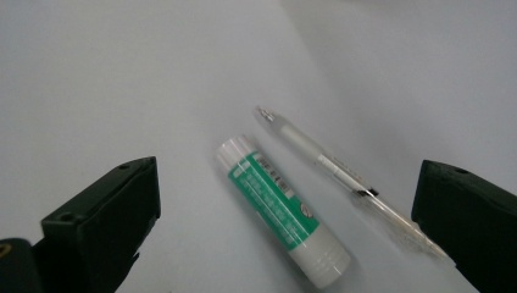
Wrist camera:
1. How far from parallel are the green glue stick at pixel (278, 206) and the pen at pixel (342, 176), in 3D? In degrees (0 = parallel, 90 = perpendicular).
9°.
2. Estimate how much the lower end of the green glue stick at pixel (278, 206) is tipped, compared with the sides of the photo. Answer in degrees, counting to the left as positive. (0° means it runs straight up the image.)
-40
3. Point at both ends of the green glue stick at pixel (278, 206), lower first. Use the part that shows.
(337, 278) and (225, 142)
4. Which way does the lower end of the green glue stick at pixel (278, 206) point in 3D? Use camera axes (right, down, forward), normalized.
x=0.64, y=0.75, z=-0.20
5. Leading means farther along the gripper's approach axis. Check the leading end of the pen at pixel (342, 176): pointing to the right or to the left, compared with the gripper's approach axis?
To the left.
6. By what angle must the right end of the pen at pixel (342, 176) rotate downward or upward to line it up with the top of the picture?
Turn it 40° upward.
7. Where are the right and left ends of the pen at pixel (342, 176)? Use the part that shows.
(451, 266) and (258, 106)
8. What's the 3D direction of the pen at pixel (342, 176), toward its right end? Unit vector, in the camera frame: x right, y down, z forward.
x=0.74, y=0.64, z=-0.19
